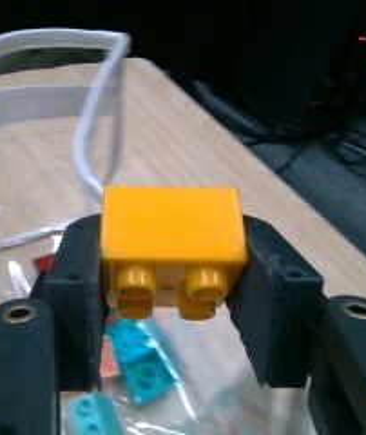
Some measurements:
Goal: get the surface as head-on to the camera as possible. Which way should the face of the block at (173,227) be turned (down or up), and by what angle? turn it 31° down
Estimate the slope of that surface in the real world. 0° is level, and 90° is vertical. 13°
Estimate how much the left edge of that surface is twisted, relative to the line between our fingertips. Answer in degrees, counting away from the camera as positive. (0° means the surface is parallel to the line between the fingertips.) -1
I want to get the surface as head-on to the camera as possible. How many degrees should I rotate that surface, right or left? turn it 7° left
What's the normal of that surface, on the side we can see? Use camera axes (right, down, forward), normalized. [0.13, -0.54, -0.83]
